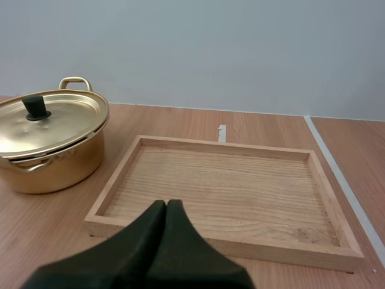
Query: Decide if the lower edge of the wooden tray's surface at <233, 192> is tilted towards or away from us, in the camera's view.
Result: Towards us
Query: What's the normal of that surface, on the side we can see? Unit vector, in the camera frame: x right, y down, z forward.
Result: x=0.00, y=-0.82, z=-0.58
